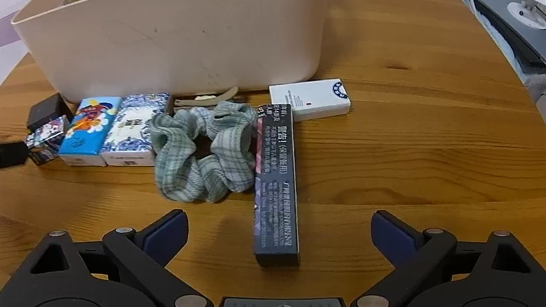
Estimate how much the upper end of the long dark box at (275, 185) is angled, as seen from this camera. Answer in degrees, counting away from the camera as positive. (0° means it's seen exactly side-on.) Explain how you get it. Ends: upper (274, 104); lower (276, 266)
Axis, lower to upper (right, down, forward): [-0.01, -0.80, 0.60]
Result: 33
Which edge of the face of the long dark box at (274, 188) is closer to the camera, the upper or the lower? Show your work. Normal (right, down, forward): [-0.07, -0.59, -0.80]
Result: lower
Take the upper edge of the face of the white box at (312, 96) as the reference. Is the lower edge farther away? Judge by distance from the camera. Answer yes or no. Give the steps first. Normal (right, down, forward): [-0.05, -0.56, -0.83]
Result: no
